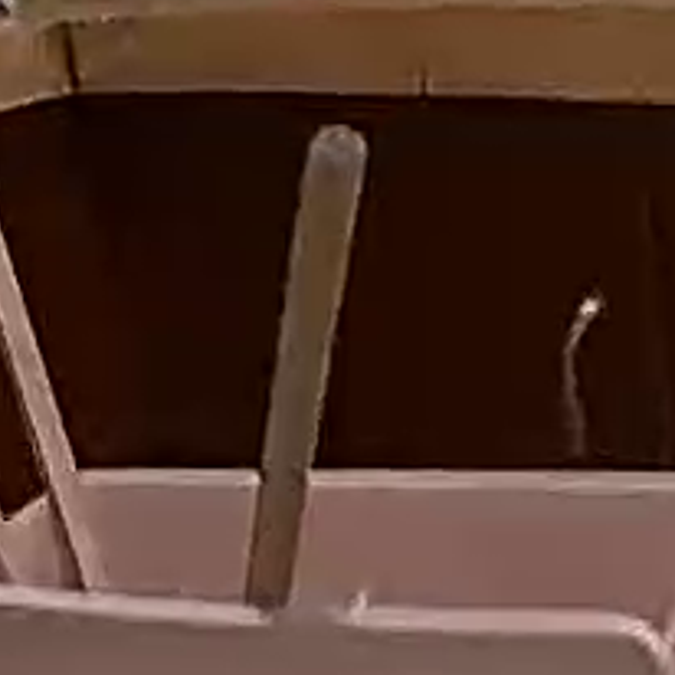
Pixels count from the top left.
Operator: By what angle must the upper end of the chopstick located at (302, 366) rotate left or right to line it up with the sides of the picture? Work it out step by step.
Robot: Ends: upper (342, 125); lower (265, 609)
Result: turn it left by 9°
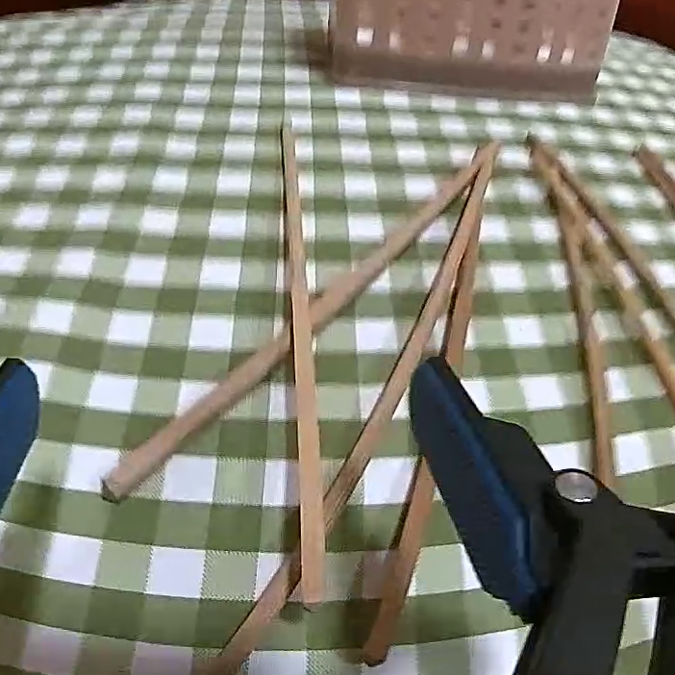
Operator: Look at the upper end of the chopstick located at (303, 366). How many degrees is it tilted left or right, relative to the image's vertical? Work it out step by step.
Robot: Ends: upper (284, 124); lower (313, 605)
Result: left by 3°
